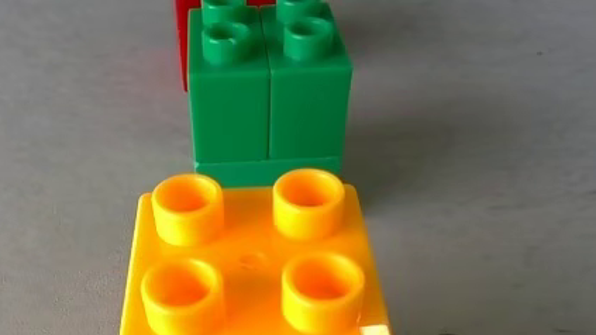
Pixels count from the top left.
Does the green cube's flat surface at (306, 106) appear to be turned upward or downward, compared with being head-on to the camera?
Down
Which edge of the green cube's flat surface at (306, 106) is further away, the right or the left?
The right edge
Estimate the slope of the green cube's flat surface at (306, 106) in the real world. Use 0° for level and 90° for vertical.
85 deg
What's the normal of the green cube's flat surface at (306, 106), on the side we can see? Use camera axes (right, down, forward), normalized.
[0.12, 0.54, -0.83]
